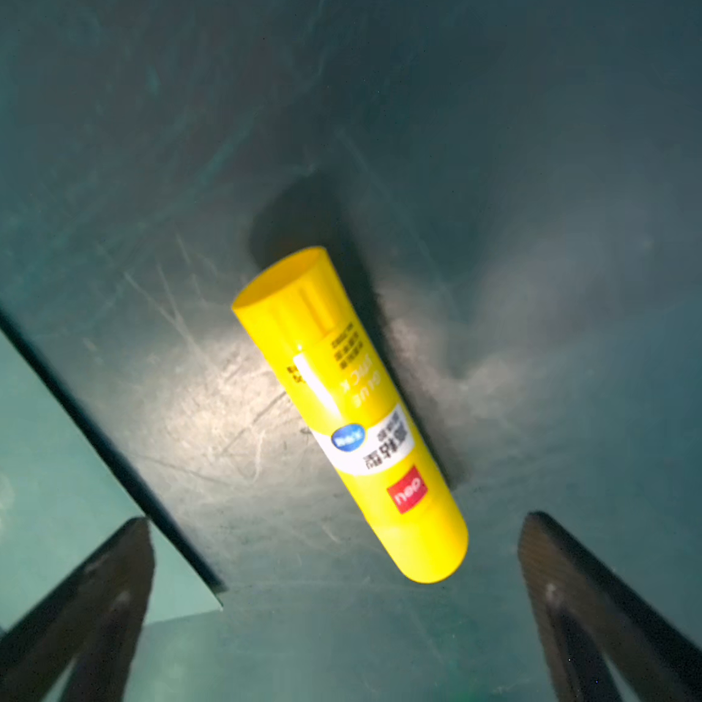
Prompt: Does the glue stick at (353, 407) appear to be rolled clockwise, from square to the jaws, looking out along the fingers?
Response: no

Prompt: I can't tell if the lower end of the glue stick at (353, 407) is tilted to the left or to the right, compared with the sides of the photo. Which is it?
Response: right

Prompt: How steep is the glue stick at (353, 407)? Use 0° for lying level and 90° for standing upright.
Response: 3°

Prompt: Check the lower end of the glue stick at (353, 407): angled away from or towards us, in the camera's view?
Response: away

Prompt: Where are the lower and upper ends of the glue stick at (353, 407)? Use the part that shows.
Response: (448, 576) and (273, 265)

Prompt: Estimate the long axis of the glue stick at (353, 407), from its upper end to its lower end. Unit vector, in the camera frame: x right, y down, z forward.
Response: (0.46, 0.80, 0.40)

